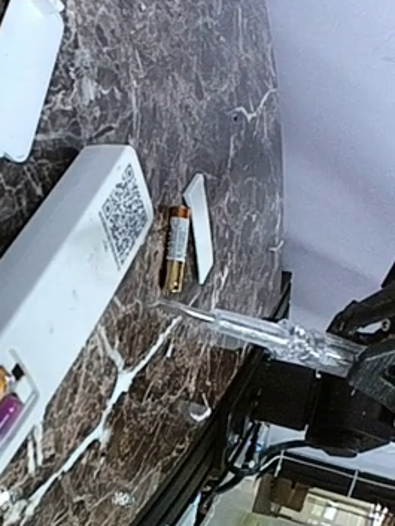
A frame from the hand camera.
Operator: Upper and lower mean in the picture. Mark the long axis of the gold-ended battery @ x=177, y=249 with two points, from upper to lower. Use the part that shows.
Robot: x=180, y=206 and x=172, y=292
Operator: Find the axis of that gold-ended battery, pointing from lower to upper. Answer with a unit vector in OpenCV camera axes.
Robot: [0.11, -0.99, 0.05]
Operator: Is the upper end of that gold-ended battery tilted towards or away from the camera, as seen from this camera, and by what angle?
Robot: 4° away
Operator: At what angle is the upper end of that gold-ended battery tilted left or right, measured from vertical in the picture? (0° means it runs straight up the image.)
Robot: 5° right
